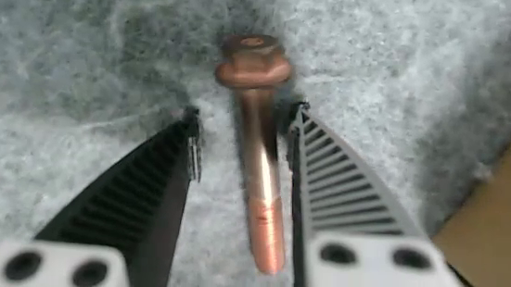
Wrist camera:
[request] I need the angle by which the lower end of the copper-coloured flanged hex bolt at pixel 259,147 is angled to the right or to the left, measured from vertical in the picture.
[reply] 5 degrees right
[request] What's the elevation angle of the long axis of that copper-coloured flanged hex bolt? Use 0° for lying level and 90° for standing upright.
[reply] 8 degrees
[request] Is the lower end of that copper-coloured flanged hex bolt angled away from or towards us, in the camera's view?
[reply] Away
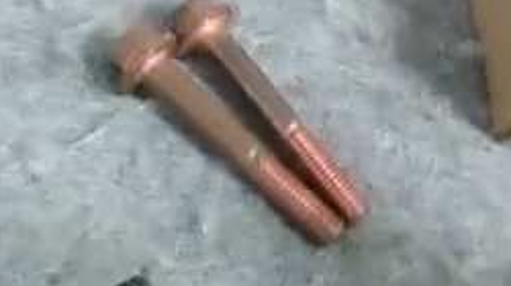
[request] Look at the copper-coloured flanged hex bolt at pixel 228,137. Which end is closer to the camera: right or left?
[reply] Right
